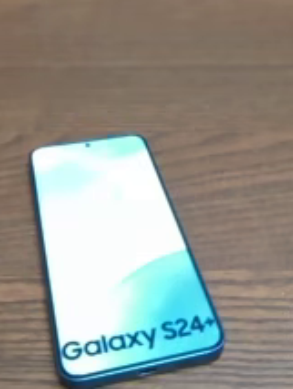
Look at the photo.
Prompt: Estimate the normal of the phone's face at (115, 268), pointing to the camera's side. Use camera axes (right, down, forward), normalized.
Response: (0.02, -0.73, -0.69)

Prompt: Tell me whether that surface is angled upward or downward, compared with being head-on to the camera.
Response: Up.

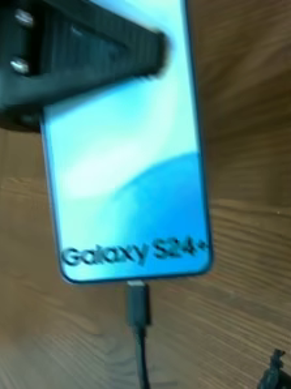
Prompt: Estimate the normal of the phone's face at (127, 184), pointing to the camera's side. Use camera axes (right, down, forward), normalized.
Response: (-0.23, -0.05, -0.97)

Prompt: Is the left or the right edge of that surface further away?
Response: Left.

